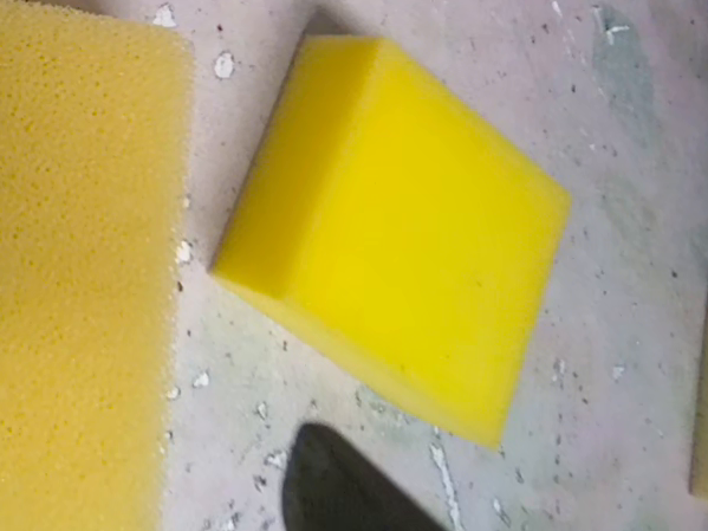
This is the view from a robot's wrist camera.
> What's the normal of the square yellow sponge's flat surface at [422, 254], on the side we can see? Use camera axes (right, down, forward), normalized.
(0.75, 0.19, -0.64)
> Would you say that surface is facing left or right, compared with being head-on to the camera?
right
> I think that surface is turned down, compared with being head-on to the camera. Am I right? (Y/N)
Y
